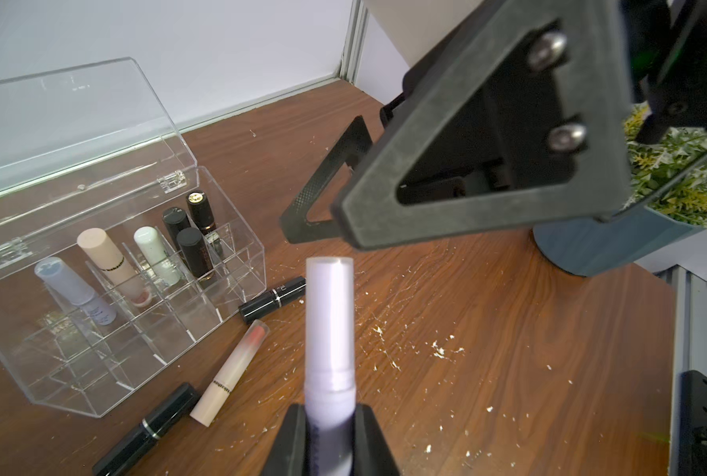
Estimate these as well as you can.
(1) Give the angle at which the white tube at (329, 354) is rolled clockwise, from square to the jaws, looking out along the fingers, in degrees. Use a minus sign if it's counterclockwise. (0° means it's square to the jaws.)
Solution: 0
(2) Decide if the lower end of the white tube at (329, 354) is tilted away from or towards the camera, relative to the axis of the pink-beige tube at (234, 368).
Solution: away
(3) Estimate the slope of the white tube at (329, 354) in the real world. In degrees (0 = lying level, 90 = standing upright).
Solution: 26 deg
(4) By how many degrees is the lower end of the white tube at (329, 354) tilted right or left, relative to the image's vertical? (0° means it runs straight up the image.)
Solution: 0 deg
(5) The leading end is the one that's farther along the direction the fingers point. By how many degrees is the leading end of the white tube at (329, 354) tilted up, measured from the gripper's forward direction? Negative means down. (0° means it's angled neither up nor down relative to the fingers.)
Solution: 54
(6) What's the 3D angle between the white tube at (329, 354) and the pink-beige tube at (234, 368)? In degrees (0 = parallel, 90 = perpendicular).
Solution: 40 deg
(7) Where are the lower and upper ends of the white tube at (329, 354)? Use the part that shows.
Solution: (330, 475) and (328, 257)
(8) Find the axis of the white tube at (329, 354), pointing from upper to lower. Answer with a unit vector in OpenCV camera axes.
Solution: [0.03, 0.97, -0.22]
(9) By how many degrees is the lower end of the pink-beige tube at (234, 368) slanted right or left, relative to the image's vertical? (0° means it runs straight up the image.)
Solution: 33 deg left
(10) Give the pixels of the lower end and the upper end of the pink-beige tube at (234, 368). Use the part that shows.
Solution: (198, 422) and (264, 323)
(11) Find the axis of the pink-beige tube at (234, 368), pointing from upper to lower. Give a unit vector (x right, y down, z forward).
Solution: [-0.39, 0.64, -0.66]
